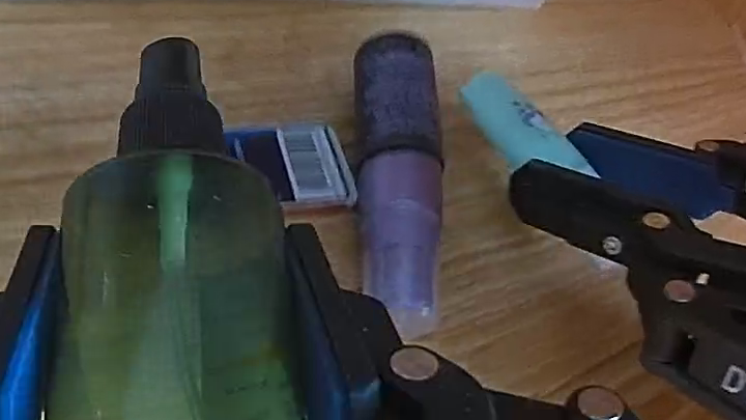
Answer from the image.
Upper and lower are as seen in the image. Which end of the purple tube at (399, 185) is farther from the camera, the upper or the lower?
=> Upper.
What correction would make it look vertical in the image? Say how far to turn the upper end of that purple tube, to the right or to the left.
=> Turn it 1 degree right.
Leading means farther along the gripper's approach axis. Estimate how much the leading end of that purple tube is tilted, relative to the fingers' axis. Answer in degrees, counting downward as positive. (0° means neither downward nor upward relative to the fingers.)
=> -39
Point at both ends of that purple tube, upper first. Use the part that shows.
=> (391, 33) and (398, 336)
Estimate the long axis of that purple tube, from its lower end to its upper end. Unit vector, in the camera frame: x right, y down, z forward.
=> x=0.00, y=-0.90, z=0.43
